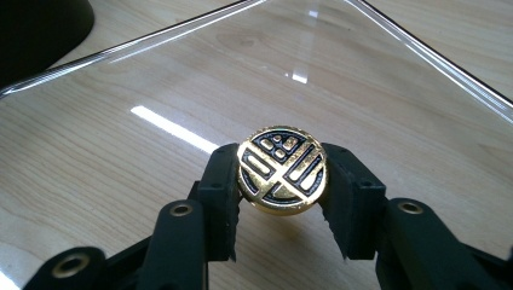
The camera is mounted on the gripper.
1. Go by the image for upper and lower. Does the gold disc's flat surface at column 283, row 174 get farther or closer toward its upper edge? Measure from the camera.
Farther.
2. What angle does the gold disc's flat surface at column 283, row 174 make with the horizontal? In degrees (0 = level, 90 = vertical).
6°.
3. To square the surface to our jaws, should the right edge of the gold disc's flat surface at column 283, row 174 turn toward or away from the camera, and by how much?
Turn it 6° away from the camera.
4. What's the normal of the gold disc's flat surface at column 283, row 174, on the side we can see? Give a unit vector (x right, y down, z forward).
[-0.10, -0.48, -0.87]
